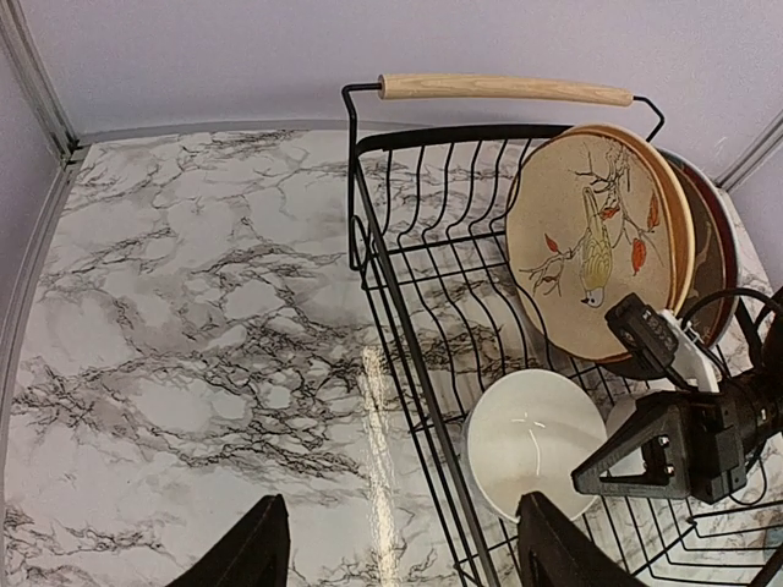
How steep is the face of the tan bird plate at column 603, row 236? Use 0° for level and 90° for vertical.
84 degrees

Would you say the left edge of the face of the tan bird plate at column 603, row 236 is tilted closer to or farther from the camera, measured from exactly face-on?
farther

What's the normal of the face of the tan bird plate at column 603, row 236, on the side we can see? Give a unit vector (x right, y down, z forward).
(-0.93, 0.14, -0.35)

